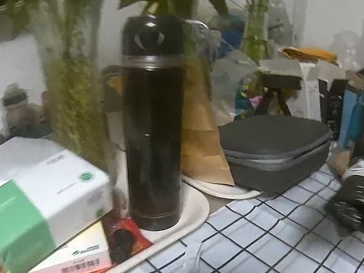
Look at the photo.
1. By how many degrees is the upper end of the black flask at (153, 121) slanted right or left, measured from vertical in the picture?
0°
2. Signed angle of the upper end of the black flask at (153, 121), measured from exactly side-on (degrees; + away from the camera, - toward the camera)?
-20
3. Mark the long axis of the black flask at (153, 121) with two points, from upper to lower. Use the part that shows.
(155, 15) and (154, 230)
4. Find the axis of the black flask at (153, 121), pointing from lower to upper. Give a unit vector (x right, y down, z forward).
x=0.05, y=-0.94, z=-0.35
